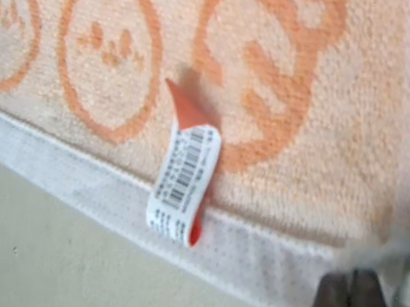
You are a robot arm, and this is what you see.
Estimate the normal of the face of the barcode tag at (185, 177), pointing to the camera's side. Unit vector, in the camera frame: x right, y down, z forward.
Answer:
(-0.63, 0.20, -0.75)
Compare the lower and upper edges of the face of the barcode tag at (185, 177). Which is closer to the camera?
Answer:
upper
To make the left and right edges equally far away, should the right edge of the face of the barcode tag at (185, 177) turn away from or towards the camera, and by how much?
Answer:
turn it 42 degrees away from the camera
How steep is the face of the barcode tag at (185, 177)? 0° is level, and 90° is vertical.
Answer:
10 degrees
